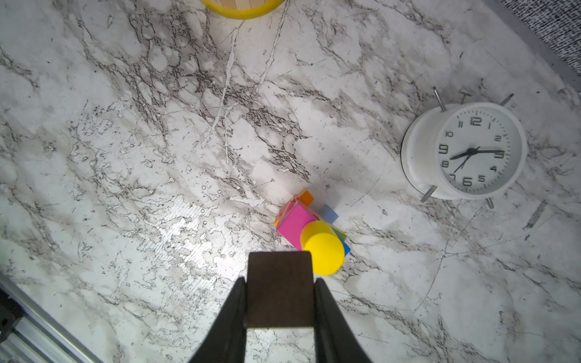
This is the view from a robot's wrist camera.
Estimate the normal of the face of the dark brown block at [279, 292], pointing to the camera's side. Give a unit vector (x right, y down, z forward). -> (0.01, -0.52, -0.85)
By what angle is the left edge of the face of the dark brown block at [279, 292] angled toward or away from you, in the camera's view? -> 2 degrees away
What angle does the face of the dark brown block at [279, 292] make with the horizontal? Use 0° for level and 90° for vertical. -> 36 degrees
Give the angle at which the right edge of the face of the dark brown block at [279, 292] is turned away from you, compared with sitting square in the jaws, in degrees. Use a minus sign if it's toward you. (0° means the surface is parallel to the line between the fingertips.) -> -2
